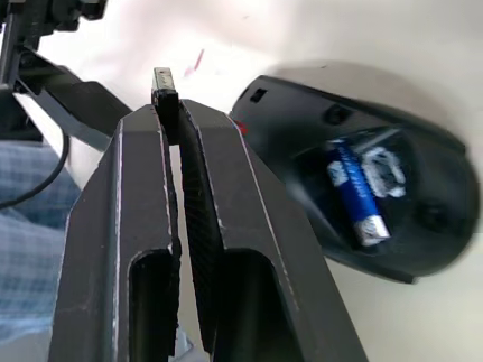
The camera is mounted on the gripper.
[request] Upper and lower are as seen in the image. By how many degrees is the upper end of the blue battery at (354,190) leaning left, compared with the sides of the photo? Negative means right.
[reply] 23
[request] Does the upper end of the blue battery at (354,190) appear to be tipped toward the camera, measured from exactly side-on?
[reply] No
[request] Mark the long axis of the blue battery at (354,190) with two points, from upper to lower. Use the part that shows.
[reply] (332,140) and (377,244)
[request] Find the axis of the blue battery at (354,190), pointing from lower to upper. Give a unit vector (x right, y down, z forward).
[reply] [-0.25, -0.92, 0.30]
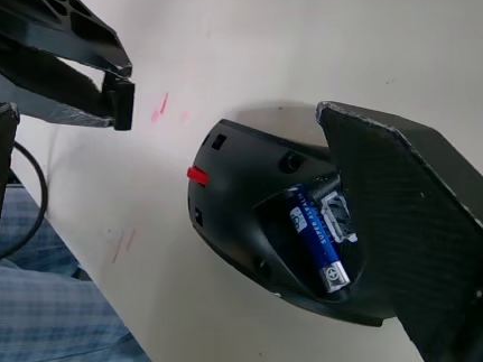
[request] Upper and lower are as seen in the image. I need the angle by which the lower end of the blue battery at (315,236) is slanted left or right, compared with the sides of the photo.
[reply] Right by 26 degrees
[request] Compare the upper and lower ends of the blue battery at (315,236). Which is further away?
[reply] The upper end
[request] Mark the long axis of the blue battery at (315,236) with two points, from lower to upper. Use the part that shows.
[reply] (340,289) and (292,188)
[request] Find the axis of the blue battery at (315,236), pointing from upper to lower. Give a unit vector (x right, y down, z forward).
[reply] [0.34, 0.87, -0.35]
